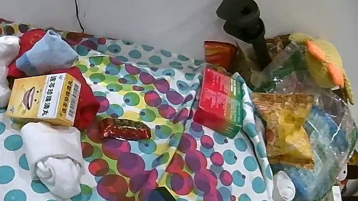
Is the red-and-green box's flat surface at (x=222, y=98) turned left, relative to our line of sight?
Nope.
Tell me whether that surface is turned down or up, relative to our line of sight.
Up.
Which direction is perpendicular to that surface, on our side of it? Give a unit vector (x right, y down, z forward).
[0.28, -0.70, -0.66]
